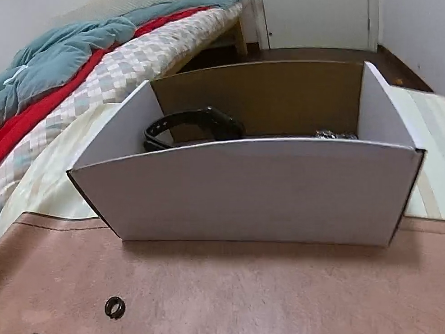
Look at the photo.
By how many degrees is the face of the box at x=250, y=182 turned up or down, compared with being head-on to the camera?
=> down by 43°
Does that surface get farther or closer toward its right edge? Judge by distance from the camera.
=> closer
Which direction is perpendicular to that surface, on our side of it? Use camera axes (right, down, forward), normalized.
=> x=-0.19, y=0.64, z=-0.74
